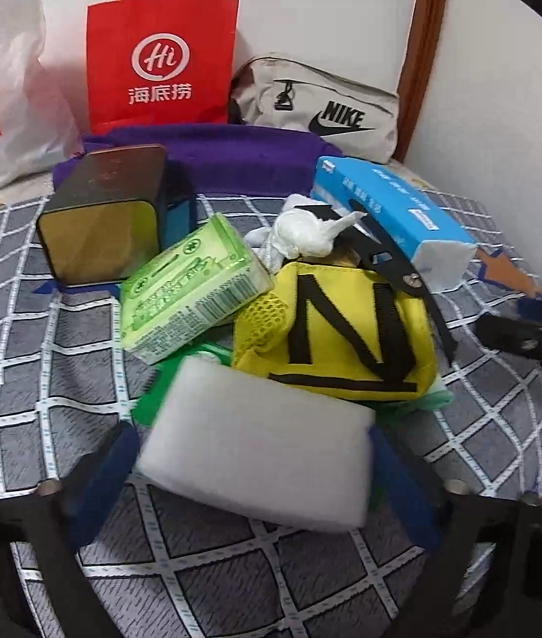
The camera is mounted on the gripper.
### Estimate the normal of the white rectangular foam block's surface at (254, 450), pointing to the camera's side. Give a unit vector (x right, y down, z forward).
(0.16, -0.62, -0.77)

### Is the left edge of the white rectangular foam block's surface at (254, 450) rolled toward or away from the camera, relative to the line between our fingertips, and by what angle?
toward the camera by 6°

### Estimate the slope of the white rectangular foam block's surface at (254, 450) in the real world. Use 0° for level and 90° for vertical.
4°

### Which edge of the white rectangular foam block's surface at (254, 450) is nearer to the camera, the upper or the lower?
the lower edge

